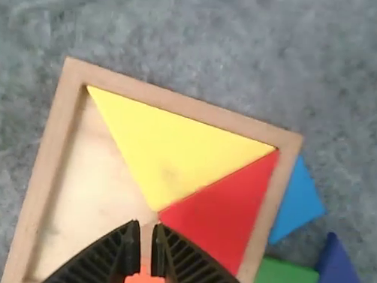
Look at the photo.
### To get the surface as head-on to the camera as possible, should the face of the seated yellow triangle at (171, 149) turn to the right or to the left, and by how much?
turn it 6 deg to the left

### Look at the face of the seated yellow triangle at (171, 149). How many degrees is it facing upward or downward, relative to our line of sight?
1 deg upward

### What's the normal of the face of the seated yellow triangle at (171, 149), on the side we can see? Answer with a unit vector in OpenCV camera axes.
[0.15, -0.04, -0.99]

